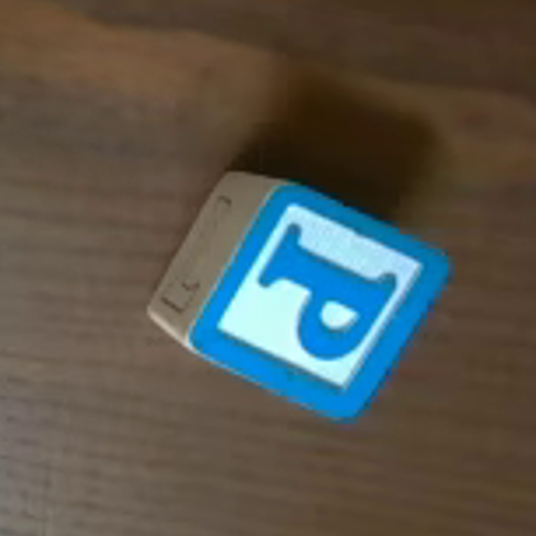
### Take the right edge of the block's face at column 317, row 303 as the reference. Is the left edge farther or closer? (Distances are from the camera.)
Closer

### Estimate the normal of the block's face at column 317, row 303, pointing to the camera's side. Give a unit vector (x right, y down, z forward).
[0.28, 0.13, -0.95]

